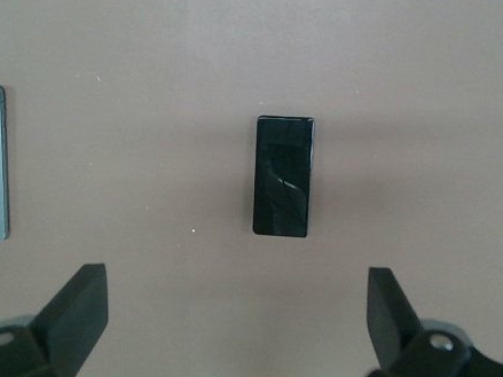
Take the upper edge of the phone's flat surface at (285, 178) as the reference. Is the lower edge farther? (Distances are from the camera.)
Yep
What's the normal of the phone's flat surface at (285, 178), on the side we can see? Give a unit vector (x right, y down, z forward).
x=-0.10, y=0.28, z=-0.95
